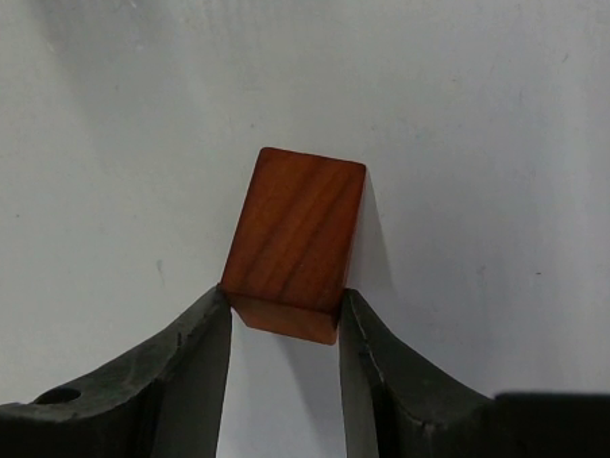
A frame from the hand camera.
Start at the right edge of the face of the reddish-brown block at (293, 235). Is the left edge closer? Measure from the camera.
No

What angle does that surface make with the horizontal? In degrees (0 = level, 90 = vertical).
36 degrees

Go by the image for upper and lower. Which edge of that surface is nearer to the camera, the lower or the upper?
Lower

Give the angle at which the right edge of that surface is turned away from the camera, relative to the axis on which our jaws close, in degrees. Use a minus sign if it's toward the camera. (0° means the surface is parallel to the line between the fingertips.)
-7

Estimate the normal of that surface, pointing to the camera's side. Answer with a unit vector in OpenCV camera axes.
[-0.12, -0.23, -0.97]

